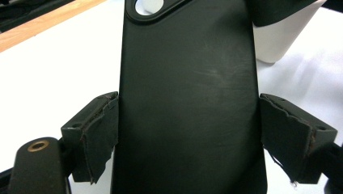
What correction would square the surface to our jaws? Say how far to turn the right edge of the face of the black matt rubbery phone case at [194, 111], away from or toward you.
turn it 1 degree toward me
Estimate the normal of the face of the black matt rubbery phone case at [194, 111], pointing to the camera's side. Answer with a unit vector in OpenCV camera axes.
x=0.02, y=-0.17, z=-0.99
